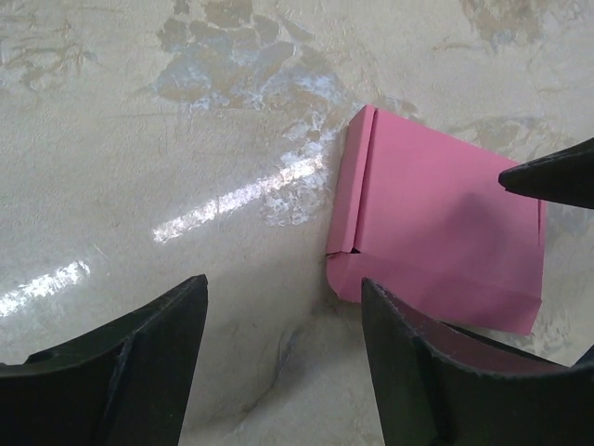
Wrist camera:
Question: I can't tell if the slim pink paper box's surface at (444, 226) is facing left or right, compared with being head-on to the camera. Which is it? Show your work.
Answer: Normal (right, down, forward): (0.31, -0.19, -0.93)
Result: Right.

